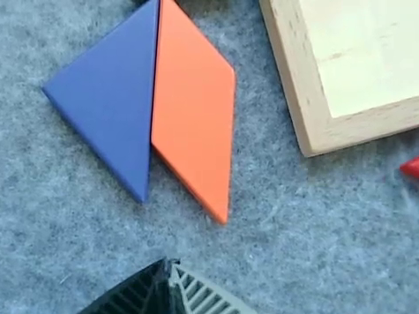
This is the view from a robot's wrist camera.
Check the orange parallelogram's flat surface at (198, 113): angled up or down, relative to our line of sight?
up
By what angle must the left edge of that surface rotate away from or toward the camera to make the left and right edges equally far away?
turn it 7 degrees away from the camera
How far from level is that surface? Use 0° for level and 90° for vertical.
1 degree
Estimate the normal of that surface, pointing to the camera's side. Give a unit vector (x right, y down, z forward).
x=0.15, y=-0.17, z=-0.97
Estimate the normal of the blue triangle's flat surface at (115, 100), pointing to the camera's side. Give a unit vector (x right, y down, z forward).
x=0.14, y=-0.18, z=-0.97
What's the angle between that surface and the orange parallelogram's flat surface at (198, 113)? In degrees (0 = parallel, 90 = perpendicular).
1 degree
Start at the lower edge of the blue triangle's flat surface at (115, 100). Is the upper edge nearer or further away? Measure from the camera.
further away
